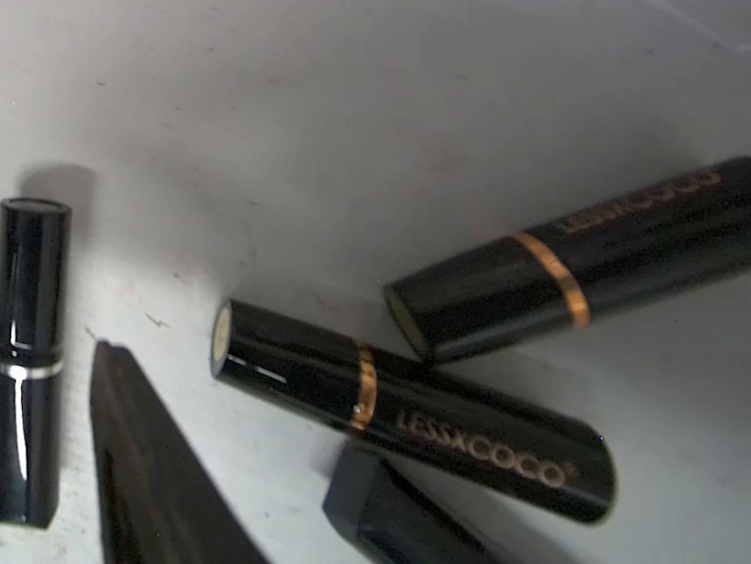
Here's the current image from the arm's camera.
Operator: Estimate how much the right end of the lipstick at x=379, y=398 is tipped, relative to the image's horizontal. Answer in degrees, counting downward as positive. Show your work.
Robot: Ends: right x=614, y=483; left x=212, y=337
Result: 20
